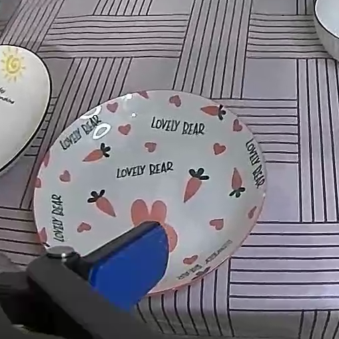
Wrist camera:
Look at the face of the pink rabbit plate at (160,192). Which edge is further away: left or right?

The left edge

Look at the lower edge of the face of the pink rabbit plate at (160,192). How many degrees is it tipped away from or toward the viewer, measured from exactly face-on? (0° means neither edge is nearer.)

33 degrees toward the viewer

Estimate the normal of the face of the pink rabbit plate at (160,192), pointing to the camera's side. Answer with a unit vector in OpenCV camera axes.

x=-0.18, y=-0.57, z=-0.80

